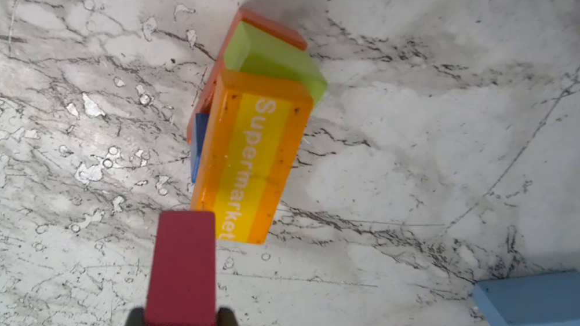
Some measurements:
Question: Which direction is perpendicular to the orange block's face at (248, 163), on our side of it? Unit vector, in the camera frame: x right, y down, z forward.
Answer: x=0.22, y=0.58, z=-0.79

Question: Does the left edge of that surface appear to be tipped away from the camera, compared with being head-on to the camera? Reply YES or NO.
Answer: NO

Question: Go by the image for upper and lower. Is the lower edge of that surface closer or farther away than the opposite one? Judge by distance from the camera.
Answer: Farther away

